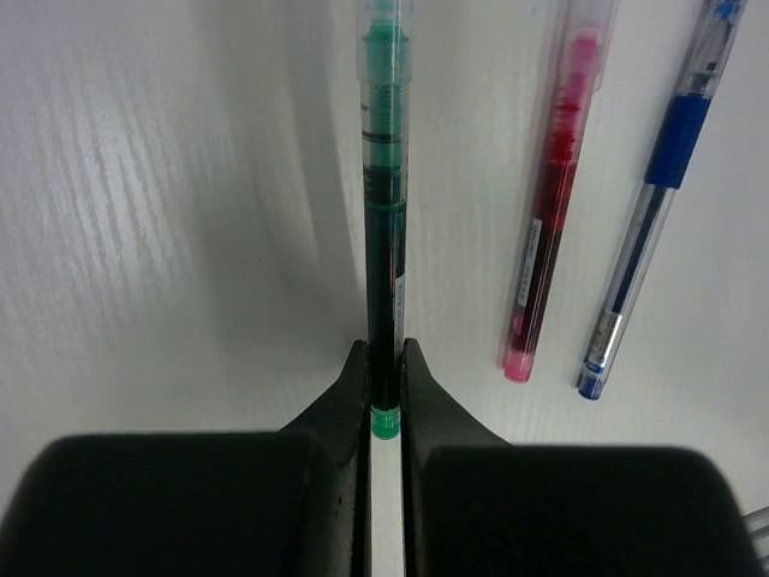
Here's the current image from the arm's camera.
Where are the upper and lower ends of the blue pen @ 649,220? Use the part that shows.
727,0 and 586,398
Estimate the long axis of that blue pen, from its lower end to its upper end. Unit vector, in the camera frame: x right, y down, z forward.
(0.17, -0.93, -0.31)
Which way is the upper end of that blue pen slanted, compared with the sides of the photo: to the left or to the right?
right
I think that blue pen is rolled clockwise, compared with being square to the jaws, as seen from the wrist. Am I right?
yes
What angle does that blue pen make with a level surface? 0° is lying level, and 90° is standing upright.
1°
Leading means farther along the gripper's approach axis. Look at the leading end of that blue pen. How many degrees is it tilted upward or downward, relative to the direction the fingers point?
58° up
